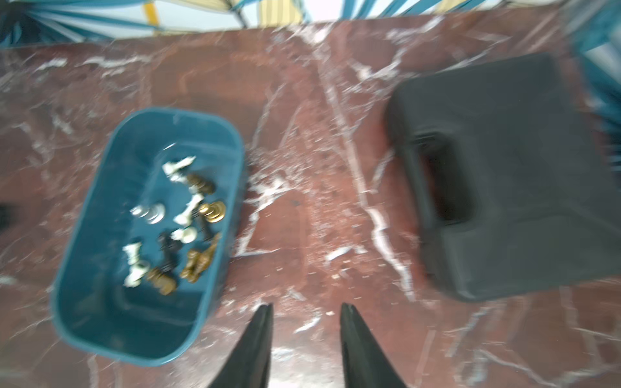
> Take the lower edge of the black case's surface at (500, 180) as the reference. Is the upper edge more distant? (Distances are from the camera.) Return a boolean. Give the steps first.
Normal (right, down, forward): x=-0.05, y=-0.21, z=-0.98
Result: True
